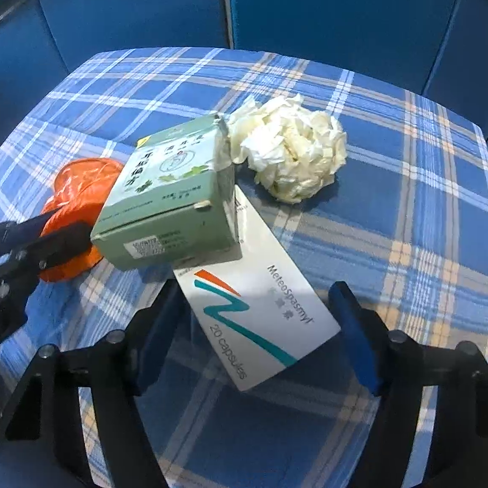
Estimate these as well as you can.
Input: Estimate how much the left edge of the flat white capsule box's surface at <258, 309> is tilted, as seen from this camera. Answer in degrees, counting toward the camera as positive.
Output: -2
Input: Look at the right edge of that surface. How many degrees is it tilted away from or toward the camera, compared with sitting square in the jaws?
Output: 2° toward the camera
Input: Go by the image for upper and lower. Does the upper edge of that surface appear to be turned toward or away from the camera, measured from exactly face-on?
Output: away from the camera
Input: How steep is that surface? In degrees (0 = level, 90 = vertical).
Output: 4°
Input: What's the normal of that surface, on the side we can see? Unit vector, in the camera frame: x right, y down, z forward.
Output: x=-0.07, y=-0.46, z=-0.88
